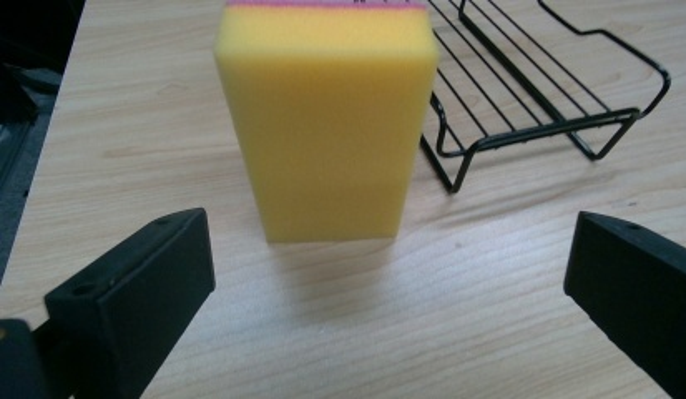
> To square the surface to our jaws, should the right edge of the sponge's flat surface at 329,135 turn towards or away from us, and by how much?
turn it towards us by 4°
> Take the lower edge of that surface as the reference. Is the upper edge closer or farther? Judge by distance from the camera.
closer
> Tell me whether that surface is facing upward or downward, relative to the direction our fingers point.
downward
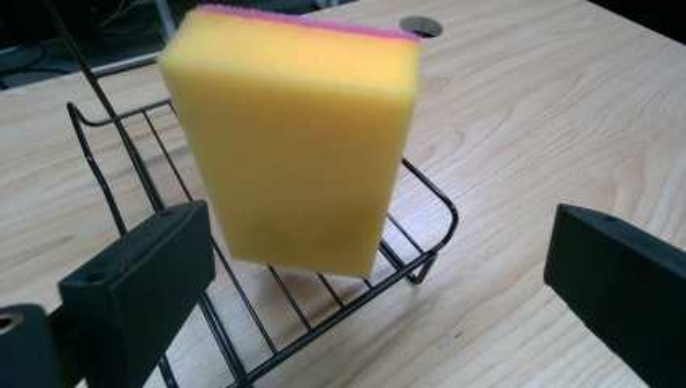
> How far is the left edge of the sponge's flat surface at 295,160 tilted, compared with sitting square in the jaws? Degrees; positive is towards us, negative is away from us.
-6
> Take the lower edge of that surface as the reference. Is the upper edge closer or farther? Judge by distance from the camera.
closer
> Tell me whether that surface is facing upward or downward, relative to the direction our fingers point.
downward
